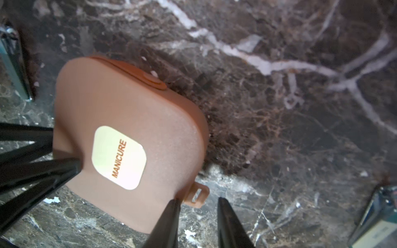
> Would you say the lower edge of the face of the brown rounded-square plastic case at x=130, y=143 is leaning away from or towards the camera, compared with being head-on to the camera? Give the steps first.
Normal (right, down, forward): [-0.19, 0.26, -0.95]
Result: away
